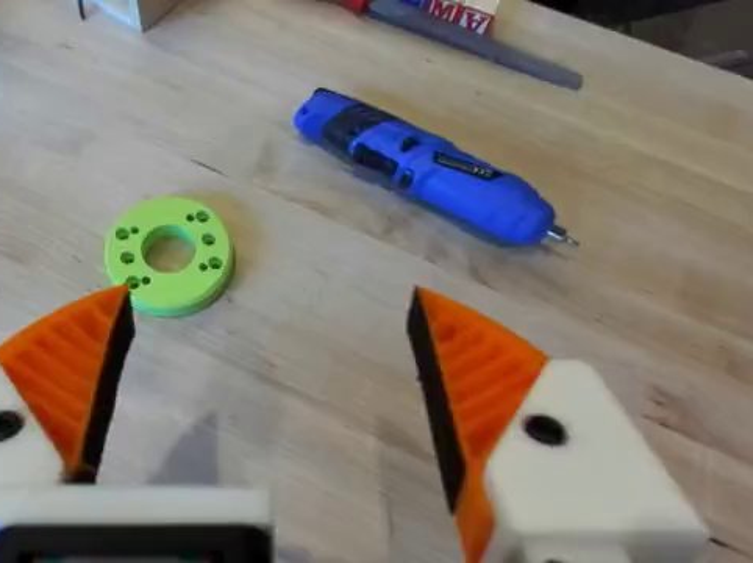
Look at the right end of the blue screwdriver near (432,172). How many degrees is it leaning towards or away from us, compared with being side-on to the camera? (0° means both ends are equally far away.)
5° towards.
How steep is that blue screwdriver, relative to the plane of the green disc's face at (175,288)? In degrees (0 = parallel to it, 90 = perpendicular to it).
3°.
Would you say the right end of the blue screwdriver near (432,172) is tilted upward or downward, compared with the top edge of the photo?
Down.
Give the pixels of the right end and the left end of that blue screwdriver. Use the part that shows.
(575,247) and (302,102)
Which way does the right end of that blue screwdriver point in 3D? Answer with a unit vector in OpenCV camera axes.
(0.85, 0.52, -0.06)
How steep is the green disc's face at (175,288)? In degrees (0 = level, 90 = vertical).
0°.
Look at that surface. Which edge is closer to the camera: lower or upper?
Lower.
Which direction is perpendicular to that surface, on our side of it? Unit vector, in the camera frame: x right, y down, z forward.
(0.23, -0.40, -0.89)
